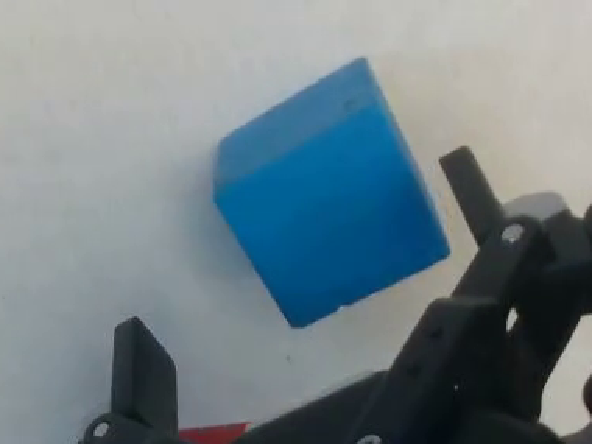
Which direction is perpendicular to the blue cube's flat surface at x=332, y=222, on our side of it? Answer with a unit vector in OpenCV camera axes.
[-0.03, 0.38, -0.92]

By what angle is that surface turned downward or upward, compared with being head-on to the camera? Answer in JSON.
{"direction": "down", "degrees": 22}

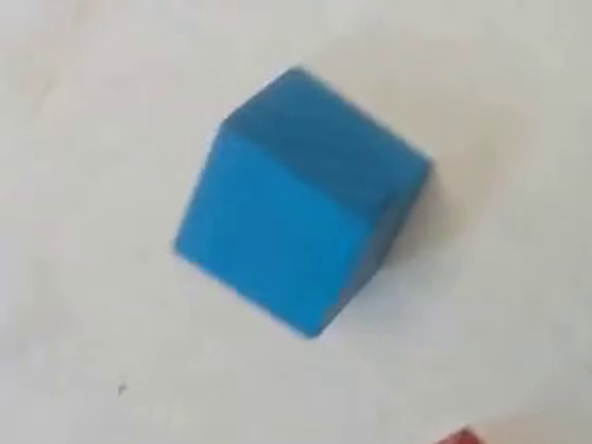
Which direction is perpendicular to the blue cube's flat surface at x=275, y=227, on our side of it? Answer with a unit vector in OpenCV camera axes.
[-0.45, 0.43, -0.78]

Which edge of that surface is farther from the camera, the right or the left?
Left.

